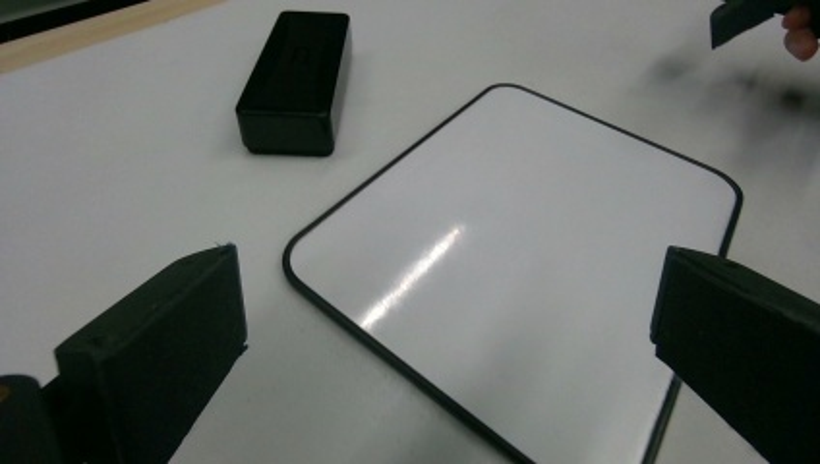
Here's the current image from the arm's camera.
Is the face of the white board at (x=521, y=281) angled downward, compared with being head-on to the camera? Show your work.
Normal (right, down, forward): [0.04, -0.64, -0.77]
Result: No
